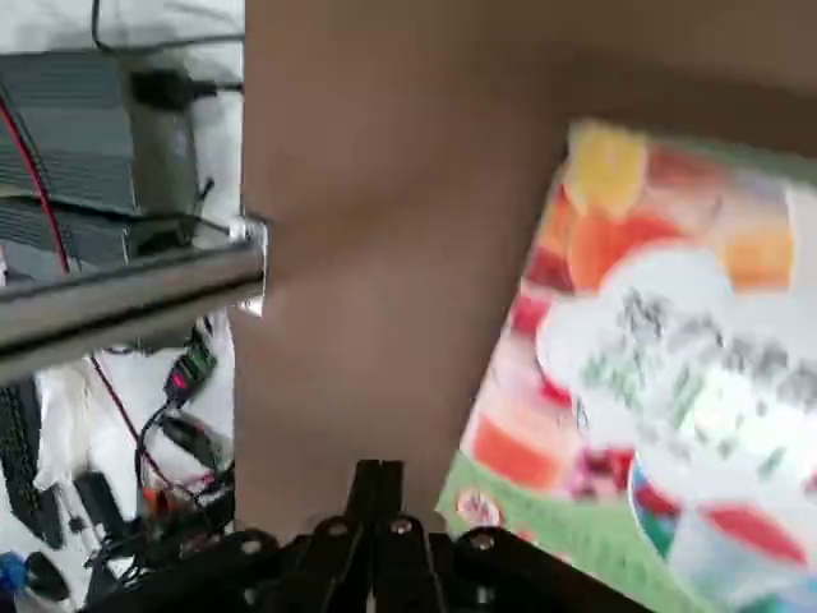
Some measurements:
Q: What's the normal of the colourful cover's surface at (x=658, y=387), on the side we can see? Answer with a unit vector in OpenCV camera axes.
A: (-0.51, 0.28, -0.81)
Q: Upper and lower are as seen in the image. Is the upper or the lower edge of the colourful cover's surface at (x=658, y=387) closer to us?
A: The upper edge.
